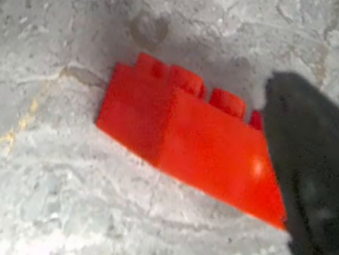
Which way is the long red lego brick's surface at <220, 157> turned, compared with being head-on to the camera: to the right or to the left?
to the right
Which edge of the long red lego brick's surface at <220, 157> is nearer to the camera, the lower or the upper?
the upper edge
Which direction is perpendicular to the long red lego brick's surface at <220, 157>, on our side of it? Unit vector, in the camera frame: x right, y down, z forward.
(0.55, 0.27, -0.79)
